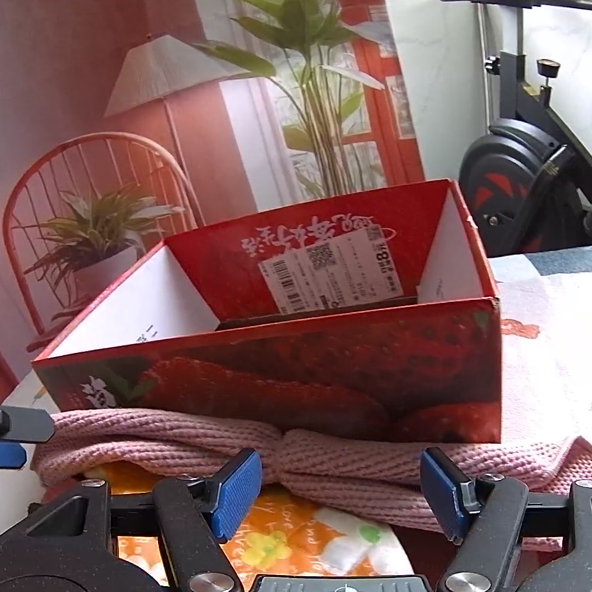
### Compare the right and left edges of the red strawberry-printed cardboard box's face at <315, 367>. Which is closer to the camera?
right

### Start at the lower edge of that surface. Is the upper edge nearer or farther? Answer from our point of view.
nearer

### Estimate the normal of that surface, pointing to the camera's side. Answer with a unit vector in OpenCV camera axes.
x=-0.24, y=0.48, z=-0.85

